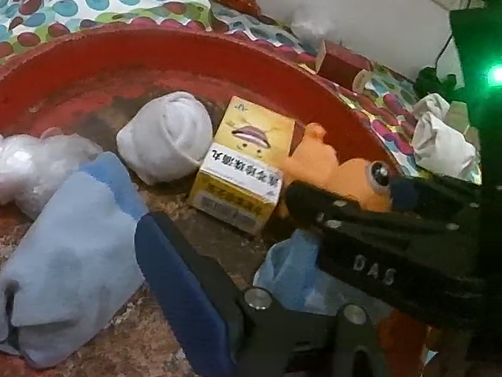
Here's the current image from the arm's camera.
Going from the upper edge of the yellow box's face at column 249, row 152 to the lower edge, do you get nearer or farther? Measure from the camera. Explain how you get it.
Normal (right, down, forward): x=0.42, y=-0.63, z=-0.65
Result: nearer
